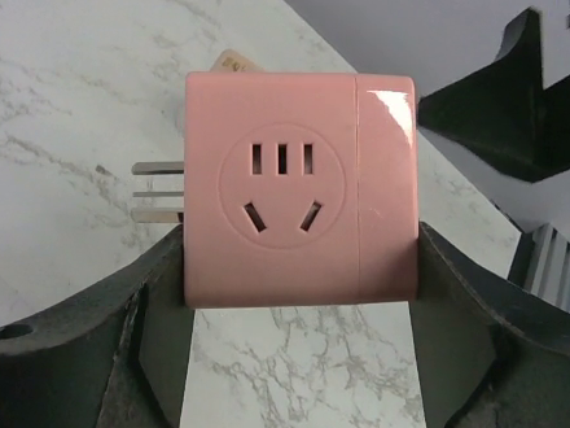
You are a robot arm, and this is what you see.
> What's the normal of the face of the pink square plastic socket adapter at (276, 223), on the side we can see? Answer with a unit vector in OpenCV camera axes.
(0.04, -0.02, -1.00)
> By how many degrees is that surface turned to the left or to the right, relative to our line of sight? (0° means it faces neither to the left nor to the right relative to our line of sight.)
1° to the right.
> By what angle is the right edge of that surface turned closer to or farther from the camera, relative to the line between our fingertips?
6° farther from the camera.
